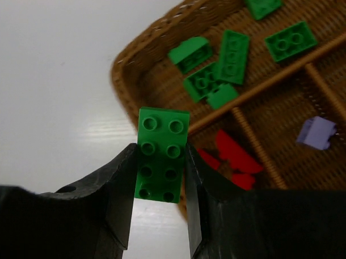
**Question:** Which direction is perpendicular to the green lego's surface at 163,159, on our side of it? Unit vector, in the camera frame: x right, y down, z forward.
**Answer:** x=0.01, y=0.22, z=-0.98

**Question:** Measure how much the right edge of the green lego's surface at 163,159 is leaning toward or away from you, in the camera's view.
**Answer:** 2° toward me.

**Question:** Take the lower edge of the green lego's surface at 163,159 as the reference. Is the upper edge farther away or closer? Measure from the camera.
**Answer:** Closer.

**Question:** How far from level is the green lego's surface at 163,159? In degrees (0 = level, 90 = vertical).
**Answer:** 19°.

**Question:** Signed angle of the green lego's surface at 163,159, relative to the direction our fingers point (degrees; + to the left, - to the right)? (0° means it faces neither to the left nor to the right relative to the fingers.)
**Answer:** 0

